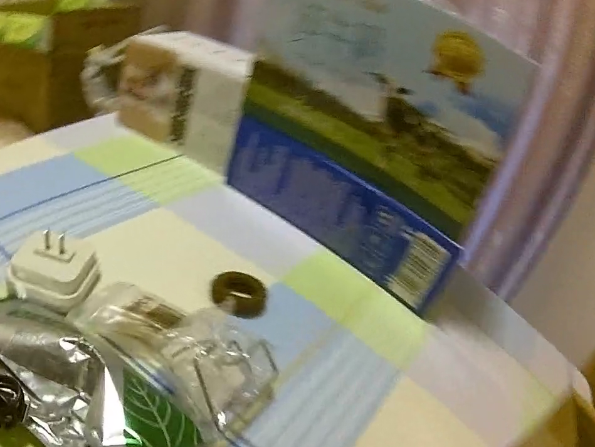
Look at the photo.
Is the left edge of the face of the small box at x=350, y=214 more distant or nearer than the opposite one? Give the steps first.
Normal (right, down, forward): (-0.44, 0.26, -0.86)
Result: more distant
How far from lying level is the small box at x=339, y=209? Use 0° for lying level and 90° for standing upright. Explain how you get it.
Ends: right x=441, y=287; left x=229, y=142
Axis, left to right (right, down, forward): (0.81, 0.53, -0.26)
Up: (0.35, -0.82, -0.45)
Result: 2 degrees
